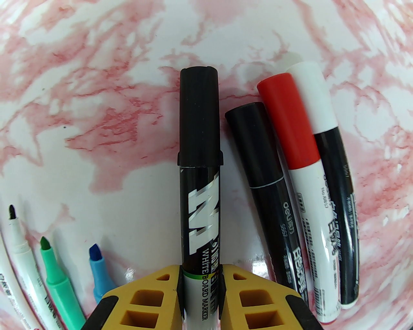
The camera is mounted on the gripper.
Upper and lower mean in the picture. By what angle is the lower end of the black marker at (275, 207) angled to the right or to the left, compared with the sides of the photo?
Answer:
14° to the right.
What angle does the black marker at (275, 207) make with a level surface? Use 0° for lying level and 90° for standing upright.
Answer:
1°.
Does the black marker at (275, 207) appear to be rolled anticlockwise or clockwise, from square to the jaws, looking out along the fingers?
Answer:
Anticlockwise.
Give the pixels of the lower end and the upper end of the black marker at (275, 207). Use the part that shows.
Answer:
(295, 308) and (243, 105)
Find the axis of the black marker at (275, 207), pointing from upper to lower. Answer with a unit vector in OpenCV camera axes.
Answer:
[0.31, 0.95, 0.04]
